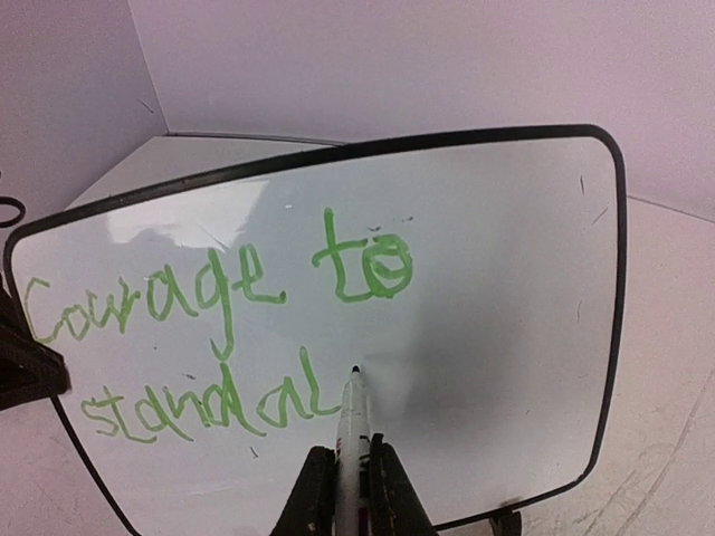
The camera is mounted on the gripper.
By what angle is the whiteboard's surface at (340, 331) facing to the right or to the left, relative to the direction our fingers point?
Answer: right by 2°
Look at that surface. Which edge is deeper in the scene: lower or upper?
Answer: lower
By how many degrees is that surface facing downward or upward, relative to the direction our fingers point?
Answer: up by 13°
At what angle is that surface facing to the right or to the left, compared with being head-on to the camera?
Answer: right by 1°
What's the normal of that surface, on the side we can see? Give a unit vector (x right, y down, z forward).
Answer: x=0.05, y=0.22, z=-0.97
